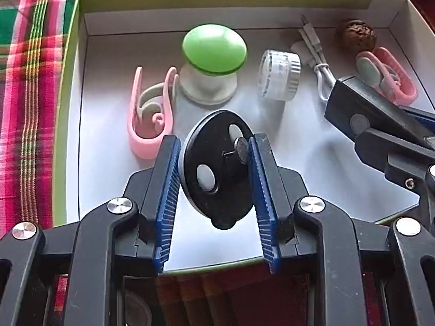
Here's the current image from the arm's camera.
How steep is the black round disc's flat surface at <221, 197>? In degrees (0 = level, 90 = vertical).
29 deg
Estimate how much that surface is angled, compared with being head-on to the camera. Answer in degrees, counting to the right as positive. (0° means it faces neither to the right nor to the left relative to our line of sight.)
33
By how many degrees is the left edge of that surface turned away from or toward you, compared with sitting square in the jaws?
toward me by 31 deg
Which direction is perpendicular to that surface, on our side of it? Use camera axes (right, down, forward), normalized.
(0.54, -0.06, -0.84)
